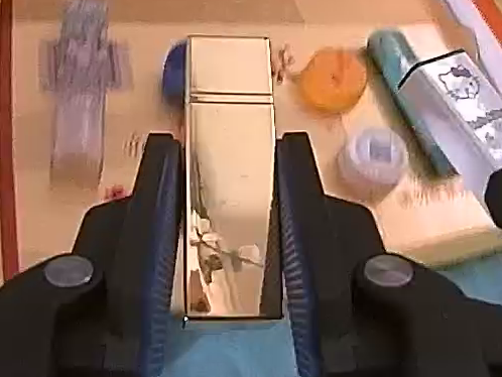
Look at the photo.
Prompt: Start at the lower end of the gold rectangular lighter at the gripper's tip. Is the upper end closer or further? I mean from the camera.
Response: Further.

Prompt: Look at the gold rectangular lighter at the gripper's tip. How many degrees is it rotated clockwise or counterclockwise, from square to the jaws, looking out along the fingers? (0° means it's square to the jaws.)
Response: 0°.

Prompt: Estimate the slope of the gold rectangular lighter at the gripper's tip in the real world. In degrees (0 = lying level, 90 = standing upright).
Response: 21°.

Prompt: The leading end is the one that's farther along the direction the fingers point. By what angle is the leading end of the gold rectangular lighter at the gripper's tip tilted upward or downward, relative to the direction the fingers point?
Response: 47° up.

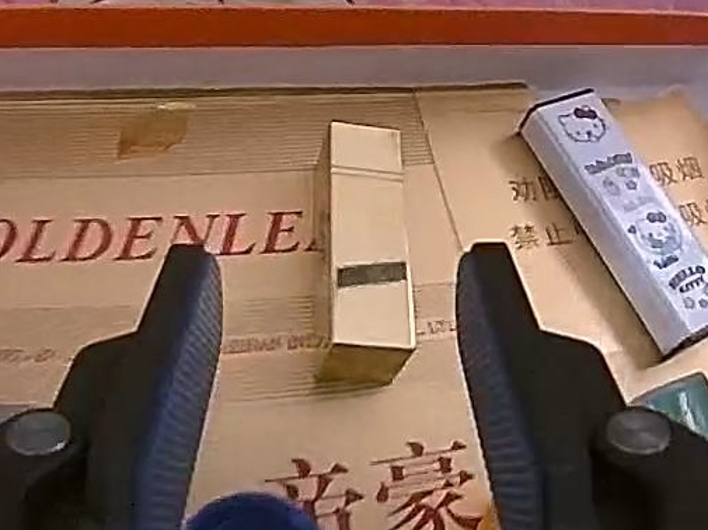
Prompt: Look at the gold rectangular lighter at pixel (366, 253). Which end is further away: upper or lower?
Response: Upper.

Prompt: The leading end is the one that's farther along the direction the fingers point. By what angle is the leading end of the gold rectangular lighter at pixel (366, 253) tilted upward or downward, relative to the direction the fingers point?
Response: 31° up.

